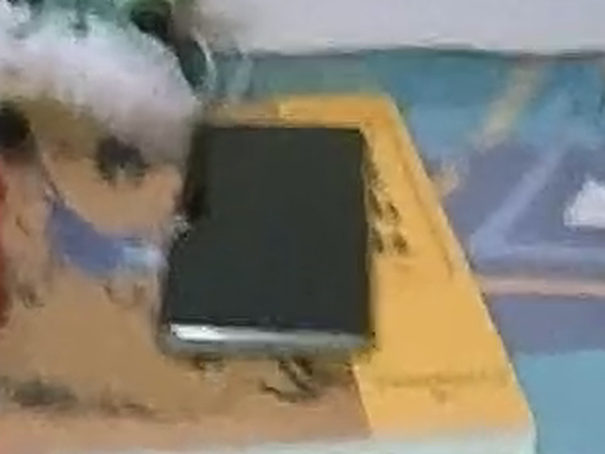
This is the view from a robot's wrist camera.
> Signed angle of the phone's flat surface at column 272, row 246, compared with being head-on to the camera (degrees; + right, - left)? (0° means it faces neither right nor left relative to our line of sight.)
7
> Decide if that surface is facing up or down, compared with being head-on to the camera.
Up
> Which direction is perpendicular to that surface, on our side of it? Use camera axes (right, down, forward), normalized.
[0.08, -0.87, -0.49]
